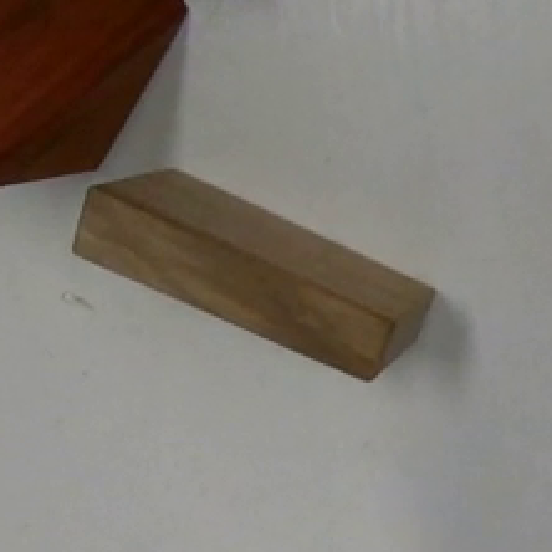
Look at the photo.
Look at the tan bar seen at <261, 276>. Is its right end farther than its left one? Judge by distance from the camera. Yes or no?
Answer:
no
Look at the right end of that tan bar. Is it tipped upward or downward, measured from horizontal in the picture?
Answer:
down
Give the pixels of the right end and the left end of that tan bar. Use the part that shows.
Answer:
<412, 345> and <85, 196>
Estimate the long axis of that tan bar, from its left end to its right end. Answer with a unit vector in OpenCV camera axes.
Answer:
(0.87, 0.42, -0.25)
